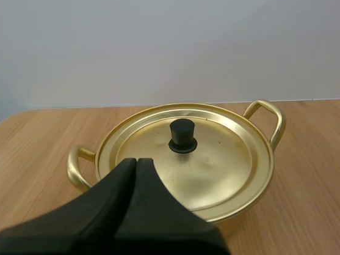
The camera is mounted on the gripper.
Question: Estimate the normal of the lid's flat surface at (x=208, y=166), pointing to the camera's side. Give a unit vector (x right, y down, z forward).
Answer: [-0.01, -0.81, -0.59]

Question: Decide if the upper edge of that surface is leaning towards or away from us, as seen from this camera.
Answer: away

